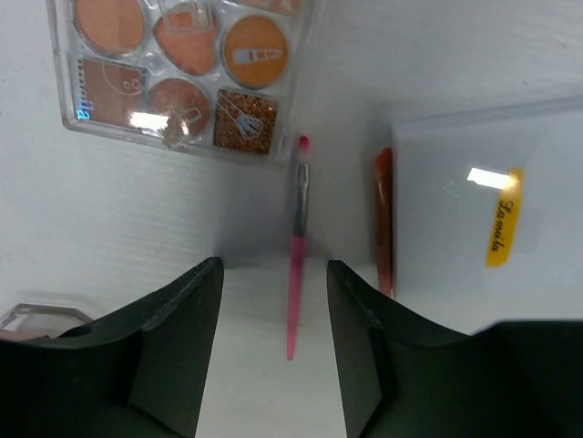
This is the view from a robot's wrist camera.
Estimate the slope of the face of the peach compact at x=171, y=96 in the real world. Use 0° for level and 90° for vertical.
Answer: 2 degrees
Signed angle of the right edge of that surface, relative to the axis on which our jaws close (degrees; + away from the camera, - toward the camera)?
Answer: 0
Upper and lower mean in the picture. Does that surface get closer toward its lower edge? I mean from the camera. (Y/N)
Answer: N
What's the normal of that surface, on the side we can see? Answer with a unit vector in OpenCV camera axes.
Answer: (0.00, 0.58, -0.82)
